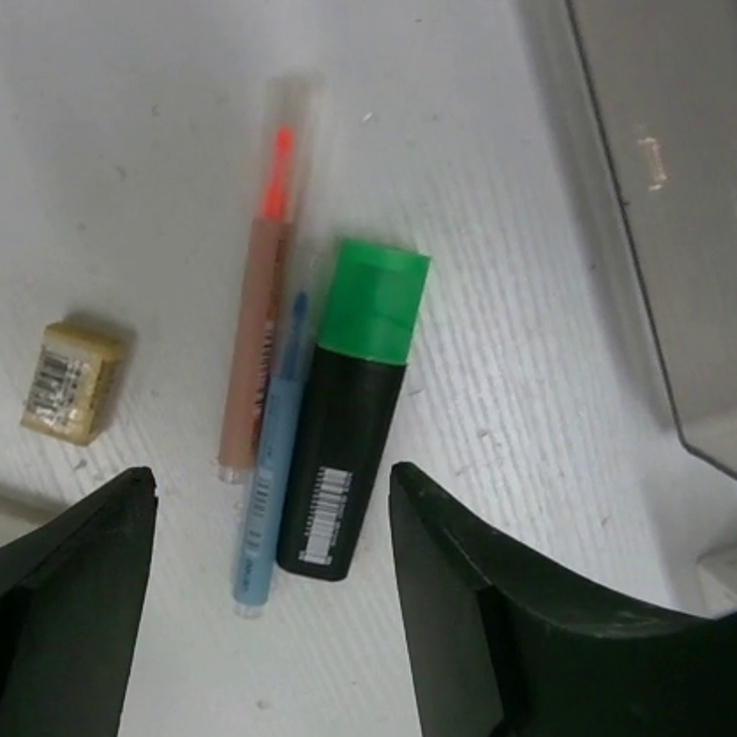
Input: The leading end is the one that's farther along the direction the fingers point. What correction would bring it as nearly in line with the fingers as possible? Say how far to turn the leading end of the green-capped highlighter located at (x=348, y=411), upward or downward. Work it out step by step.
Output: Ends: upper (x=387, y=247); lower (x=308, y=576)
Axis, lower to upper (right, down, forward): x=0.23, y=-0.95, z=-0.20
Fingers: x=-0.07, y=-0.75, z=0.66
Result: turn it down by 55°
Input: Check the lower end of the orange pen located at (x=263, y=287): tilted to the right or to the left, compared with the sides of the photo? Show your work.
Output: Ends: lower (x=230, y=482); upper (x=299, y=77)
Result: left
